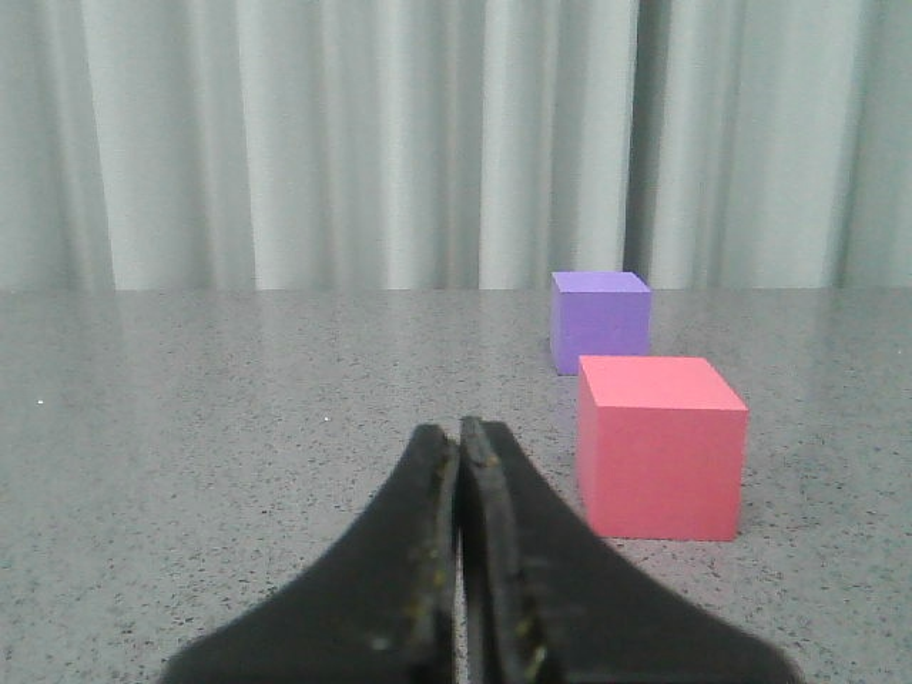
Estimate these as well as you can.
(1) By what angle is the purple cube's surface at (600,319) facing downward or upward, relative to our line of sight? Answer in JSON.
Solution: {"direction": "down", "degrees": 20}
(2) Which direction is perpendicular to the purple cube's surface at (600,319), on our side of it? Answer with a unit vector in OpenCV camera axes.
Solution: (-0.05, 0.36, -0.93)
